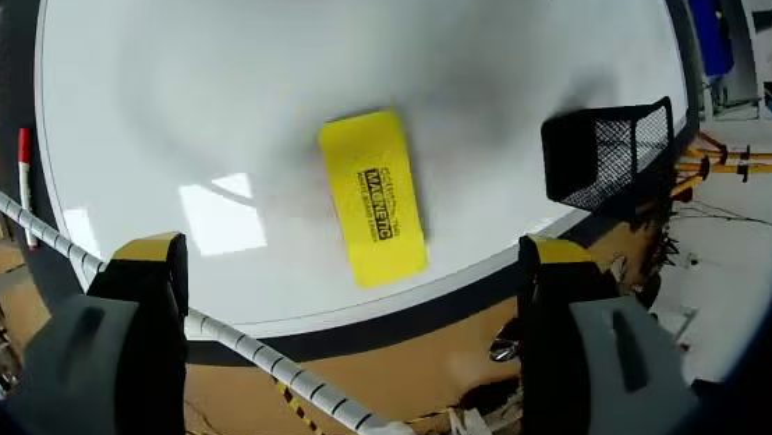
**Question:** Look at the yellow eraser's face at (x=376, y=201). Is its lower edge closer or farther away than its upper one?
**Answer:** Farther away

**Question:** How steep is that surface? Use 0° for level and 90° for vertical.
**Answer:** 4 degrees

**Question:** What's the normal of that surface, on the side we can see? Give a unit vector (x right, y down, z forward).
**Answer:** x=0.14, y=0.31, z=-0.94

